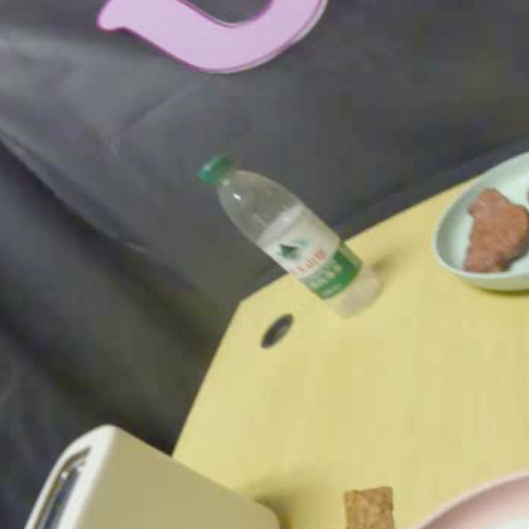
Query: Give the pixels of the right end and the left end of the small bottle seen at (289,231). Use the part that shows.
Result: (369,303) and (206,162)
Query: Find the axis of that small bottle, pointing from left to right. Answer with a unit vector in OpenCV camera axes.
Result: (0.71, 0.69, 0.12)
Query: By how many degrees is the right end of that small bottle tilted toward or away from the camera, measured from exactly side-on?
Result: 6 degrees away
